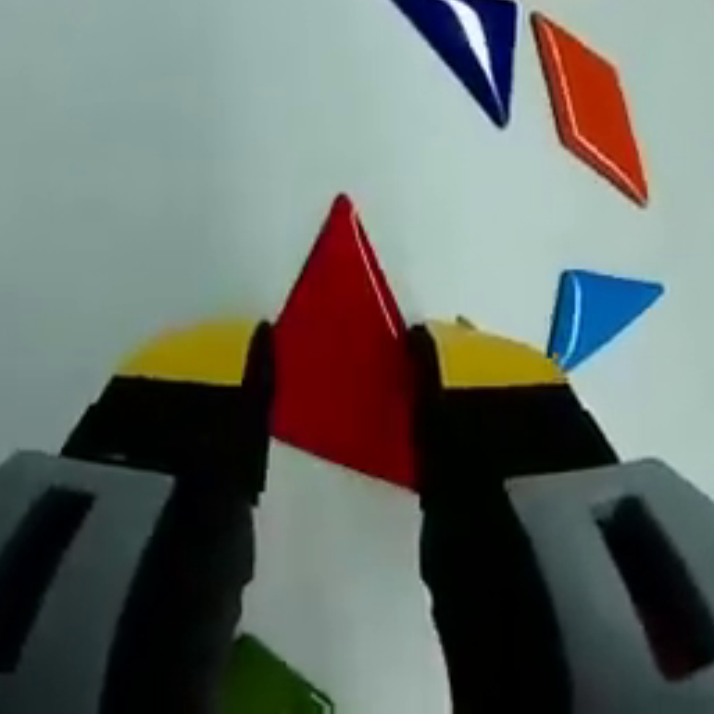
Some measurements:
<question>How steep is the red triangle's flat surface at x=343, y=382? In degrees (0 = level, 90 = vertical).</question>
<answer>2°</answer>
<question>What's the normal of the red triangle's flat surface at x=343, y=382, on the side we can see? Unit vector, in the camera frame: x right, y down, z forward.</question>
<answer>(0.01, -0.01, -1.00)</answer>
